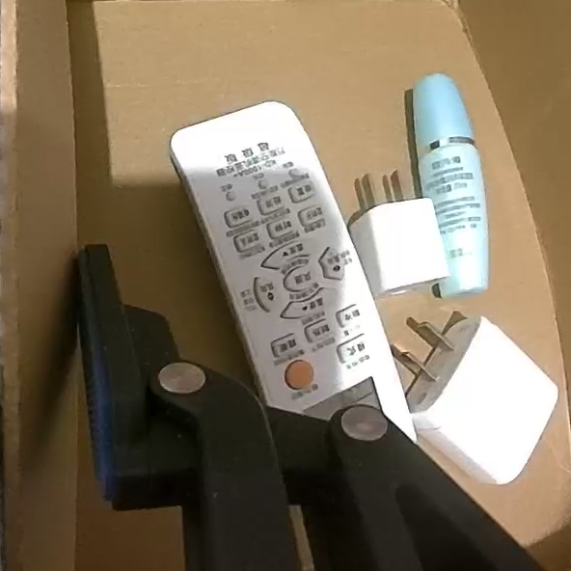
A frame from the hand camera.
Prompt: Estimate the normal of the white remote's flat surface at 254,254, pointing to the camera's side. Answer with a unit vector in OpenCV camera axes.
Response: [0.34, -0.13, -0.93]

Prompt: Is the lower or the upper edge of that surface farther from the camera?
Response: upper

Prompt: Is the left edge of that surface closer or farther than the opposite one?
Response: closer

